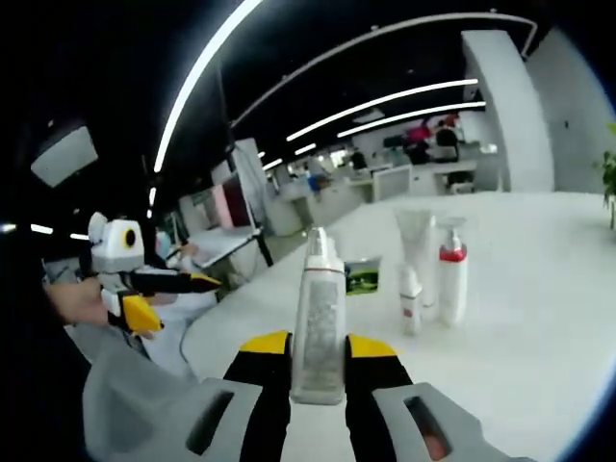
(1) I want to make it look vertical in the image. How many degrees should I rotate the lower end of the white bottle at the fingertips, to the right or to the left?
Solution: Turn it 4° right
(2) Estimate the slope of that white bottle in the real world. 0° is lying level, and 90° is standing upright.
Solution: 23°
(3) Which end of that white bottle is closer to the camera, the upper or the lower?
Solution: Lower
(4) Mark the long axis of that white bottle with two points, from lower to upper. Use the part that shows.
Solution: (314, 403) and (325, 228)
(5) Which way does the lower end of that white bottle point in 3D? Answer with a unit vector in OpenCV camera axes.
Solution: x=-0.10, y=0.66, z=-0.75
